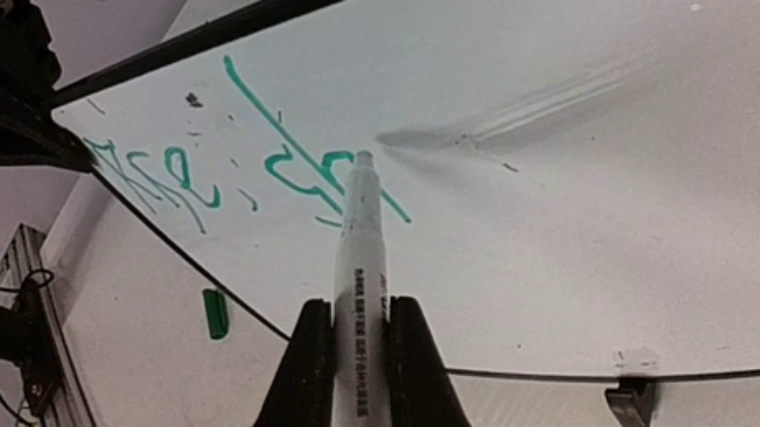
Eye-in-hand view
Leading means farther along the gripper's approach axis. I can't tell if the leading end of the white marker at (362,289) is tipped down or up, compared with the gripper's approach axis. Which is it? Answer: down
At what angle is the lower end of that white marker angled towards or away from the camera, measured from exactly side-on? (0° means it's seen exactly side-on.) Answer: 55 deg towards
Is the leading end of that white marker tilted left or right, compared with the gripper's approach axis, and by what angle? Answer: 0 deg
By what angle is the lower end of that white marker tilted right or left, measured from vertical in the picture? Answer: 1 deg left
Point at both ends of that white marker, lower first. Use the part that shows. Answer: (360,426) and (363,152)
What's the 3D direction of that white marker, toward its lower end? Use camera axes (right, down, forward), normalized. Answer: (0.02, 0.52, -0.85)
